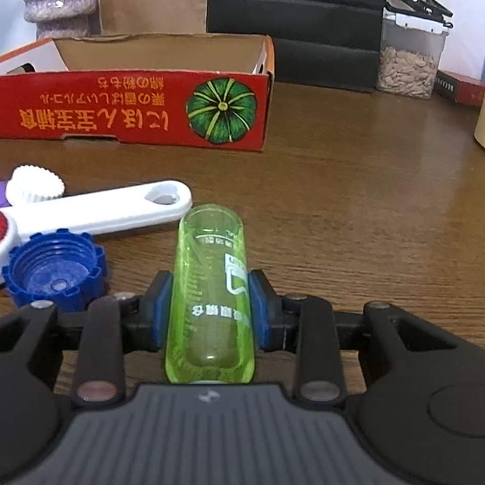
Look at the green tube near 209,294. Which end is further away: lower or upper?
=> The upper end
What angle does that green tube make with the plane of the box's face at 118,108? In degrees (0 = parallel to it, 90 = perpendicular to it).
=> 84°
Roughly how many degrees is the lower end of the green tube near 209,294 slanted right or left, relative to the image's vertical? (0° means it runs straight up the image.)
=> 2° left
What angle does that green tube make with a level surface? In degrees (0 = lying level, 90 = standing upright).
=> 4°
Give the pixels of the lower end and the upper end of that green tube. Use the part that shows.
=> 207,383 and 212,204
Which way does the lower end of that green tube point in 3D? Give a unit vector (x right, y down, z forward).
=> (0.04, 0.69, -0.72)
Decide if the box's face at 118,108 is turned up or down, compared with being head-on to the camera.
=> Down
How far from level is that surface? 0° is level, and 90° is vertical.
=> 87°
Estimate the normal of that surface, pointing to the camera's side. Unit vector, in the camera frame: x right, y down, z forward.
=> (-0.06, 0.67, -0.74)
